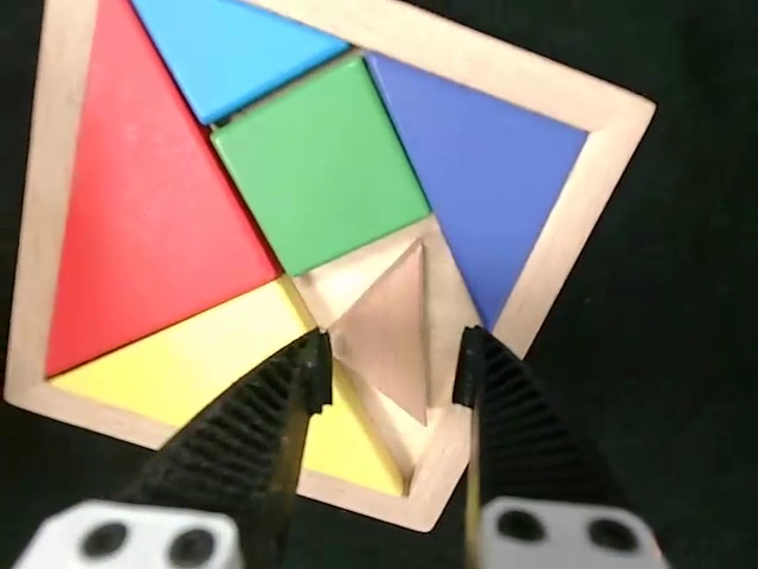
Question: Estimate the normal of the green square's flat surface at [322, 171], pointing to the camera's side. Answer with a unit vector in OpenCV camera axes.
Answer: (-0.03, 0.35, -0.94)

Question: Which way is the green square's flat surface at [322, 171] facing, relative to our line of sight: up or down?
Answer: Down

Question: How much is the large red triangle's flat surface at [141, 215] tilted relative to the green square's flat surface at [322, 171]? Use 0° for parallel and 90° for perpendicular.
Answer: 2 degrees

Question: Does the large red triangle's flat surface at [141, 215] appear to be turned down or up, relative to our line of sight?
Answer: Down

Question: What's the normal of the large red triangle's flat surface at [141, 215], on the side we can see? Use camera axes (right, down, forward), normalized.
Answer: (-0.05, 0.36, -0.93)

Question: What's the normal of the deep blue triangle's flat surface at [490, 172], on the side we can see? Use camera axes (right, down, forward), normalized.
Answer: (-0.02, 0.36, -0.93)

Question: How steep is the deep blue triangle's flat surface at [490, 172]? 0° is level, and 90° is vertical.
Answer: 1 degree

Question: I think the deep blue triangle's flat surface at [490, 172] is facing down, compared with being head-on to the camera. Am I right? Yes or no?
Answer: Yes

